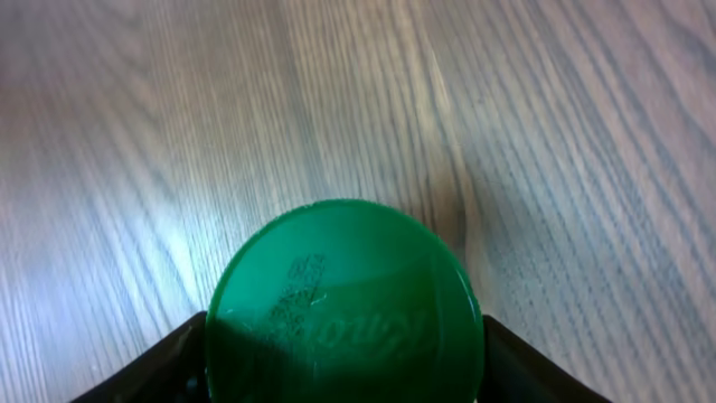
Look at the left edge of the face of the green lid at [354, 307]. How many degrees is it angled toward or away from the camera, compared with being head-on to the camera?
away by 2 deg
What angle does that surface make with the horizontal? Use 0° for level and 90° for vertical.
12 deg
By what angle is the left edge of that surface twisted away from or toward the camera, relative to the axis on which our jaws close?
away by 2 deg
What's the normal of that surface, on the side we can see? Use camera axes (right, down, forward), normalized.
[-0.03, -0.15, -0.99]
